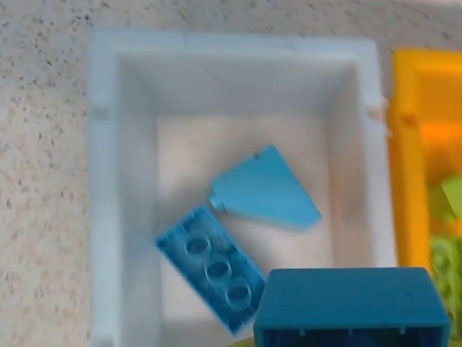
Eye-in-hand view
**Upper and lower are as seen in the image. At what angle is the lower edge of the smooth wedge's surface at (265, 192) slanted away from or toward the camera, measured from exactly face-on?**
8° toward

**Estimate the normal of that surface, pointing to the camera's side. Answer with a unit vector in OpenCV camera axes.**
[0.01, -0.18, -0.98]

